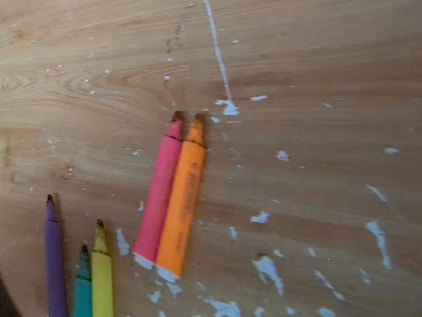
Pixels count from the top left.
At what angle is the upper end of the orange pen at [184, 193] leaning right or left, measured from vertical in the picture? Right by 12°
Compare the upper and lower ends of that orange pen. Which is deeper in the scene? Upper
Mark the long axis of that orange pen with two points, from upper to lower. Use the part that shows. [200, 114] and [166, 279]
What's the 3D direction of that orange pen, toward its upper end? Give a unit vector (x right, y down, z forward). x=0.27, y=-0.94, z=0.23
